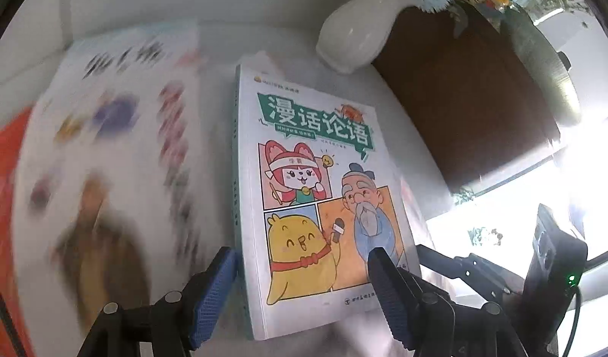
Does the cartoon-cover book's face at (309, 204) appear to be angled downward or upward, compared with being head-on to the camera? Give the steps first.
Normal (right, down, forward): x=0.47, y=-0.42, z=-0.78
Result: Upward
